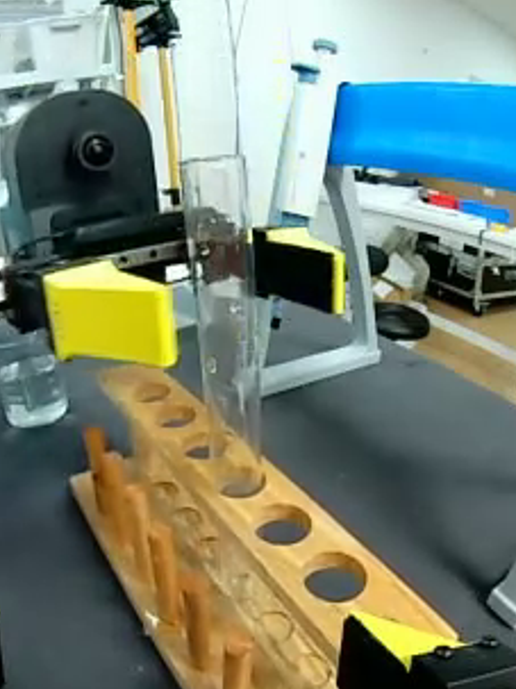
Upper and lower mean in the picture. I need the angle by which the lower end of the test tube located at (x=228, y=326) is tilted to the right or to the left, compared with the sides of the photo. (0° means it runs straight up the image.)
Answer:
right by 5°
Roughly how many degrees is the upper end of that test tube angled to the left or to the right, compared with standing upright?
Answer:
left by 2°
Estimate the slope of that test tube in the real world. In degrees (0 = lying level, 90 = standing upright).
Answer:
88°
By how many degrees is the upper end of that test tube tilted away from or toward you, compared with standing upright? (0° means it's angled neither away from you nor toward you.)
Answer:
toward by 1°
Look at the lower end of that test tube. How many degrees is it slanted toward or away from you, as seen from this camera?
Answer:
away by 26°
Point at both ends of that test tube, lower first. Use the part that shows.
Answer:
(x=239, y=497) and (x=212, y=156)
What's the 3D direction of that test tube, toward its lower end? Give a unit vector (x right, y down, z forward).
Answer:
[0.03, 0.91, 0.42]
